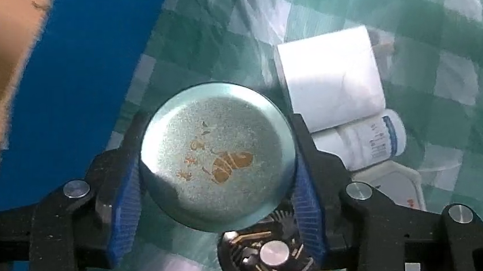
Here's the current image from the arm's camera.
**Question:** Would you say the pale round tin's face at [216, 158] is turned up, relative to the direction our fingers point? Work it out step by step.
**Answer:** Normal (right, down, forward): x=0.05, y=-0.01, z=-1.00
Fingers: x=-0.06, y=-0.52, z=0.85
Result: Yep.

